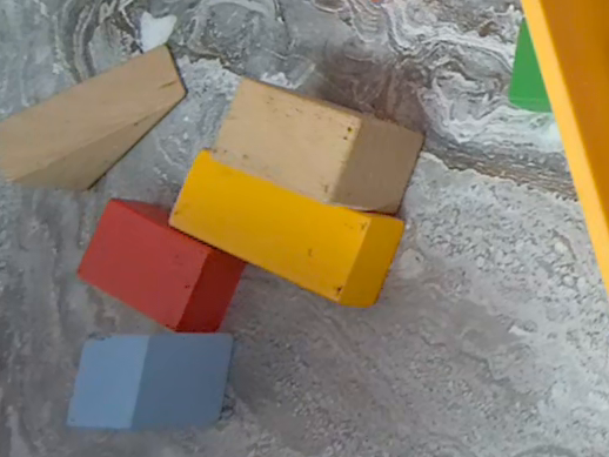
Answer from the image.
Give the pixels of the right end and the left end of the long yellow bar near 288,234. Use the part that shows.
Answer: 390,274 and 173,190
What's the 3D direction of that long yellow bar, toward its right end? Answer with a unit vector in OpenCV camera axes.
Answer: (0.61, 0.29, -0.74)
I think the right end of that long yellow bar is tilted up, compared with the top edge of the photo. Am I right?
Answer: no
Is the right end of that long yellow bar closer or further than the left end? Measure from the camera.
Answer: closer
